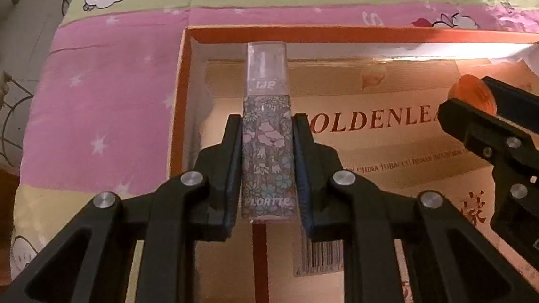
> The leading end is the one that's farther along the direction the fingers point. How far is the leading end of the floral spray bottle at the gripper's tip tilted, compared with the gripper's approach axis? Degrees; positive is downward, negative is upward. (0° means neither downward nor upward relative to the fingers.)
-33
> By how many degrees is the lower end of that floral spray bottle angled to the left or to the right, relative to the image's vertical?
2 deg right
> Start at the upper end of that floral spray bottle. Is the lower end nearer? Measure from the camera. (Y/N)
Y
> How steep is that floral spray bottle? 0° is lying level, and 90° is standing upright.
6 deg
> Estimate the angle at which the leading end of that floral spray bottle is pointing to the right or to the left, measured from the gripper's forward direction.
2 deg left
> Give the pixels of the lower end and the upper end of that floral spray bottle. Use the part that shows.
270,222 and 265,42
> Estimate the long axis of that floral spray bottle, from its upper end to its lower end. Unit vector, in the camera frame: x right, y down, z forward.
(0.03, 0.93, -0.35)
